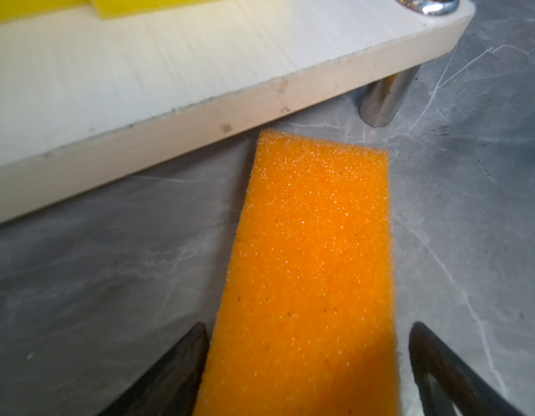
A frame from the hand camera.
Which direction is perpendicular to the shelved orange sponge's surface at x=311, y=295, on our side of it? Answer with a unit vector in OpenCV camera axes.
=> x=-0.06, y=-0.41, z=-0.91
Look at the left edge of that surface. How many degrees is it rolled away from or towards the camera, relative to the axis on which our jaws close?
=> Towards by 5 degrees.
